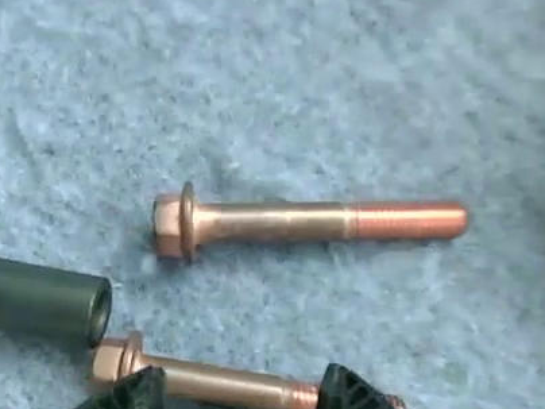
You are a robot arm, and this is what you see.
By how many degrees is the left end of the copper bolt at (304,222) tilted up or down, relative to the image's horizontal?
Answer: 1° down
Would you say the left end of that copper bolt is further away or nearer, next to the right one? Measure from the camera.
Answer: nearer
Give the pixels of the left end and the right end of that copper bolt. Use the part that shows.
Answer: (153,225) and (467,219)
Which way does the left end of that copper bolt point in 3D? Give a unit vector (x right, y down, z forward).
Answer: [-0.99, 0.01, -0.11]
